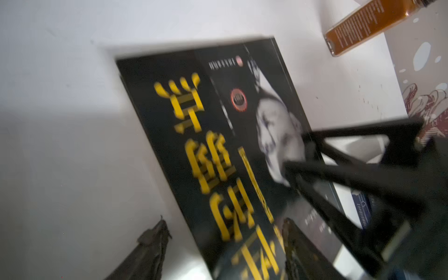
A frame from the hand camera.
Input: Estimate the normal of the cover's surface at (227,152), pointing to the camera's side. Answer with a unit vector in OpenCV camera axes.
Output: [0.47, -0.18, -0.86]
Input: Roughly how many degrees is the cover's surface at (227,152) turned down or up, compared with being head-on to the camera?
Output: 7° up
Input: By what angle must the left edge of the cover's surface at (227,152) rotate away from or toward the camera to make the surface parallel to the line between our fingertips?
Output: Turn it 28° away from the camera
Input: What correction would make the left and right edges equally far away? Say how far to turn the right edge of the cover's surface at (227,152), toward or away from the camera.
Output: Turn it 30° toward the camera
